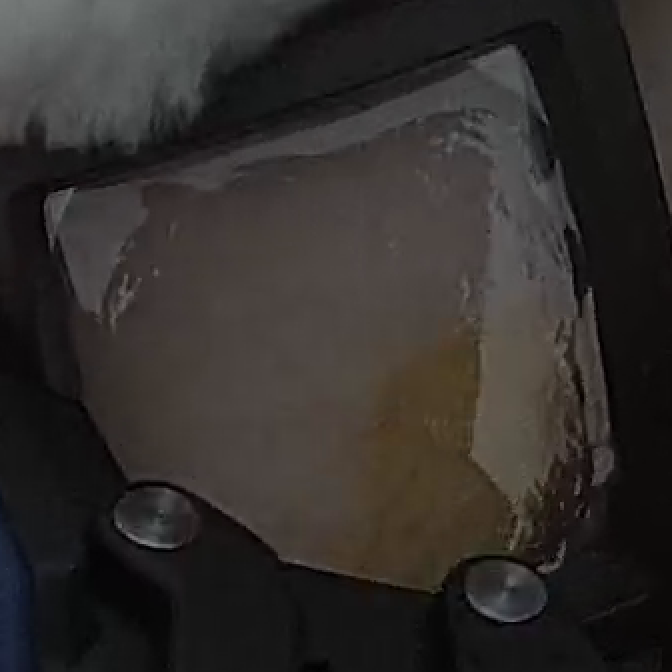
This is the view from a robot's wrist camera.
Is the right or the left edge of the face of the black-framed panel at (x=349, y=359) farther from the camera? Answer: Right.
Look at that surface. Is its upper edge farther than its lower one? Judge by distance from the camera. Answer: Nope.
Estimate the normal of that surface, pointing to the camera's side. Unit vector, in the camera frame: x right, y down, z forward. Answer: [0.21, 0.20, -0.96]
